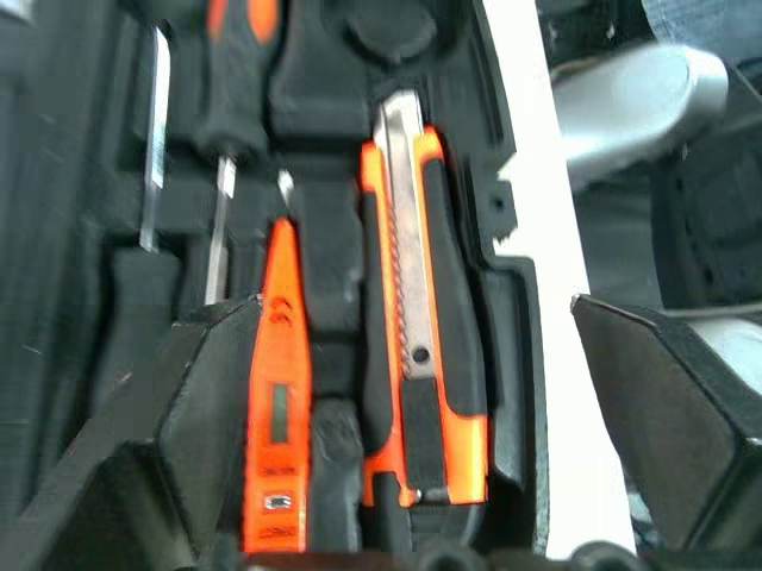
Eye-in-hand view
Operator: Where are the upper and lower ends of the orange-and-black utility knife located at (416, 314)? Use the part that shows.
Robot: (393, 92) and (440, 548)
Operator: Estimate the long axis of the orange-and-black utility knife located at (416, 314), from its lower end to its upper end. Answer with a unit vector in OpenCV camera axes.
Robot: (-0.08, -0.95, 0.31)
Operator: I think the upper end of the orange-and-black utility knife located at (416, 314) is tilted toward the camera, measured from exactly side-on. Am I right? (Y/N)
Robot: N
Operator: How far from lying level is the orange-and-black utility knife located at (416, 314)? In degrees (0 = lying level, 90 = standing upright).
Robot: 1 degree
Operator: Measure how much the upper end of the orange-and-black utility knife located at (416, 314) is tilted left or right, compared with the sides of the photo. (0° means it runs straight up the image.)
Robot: 6 degrees left
